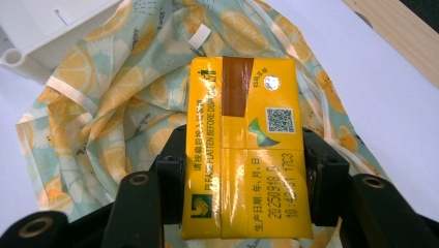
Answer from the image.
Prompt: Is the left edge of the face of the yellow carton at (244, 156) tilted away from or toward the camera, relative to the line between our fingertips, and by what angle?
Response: 0 degrees

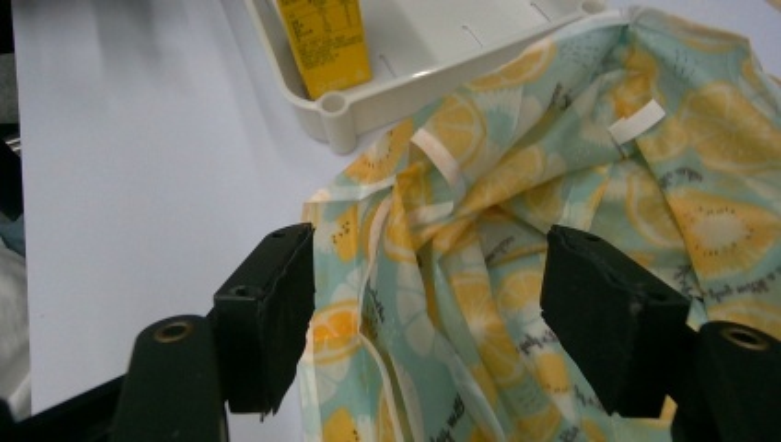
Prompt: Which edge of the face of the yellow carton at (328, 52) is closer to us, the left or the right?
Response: The left edge

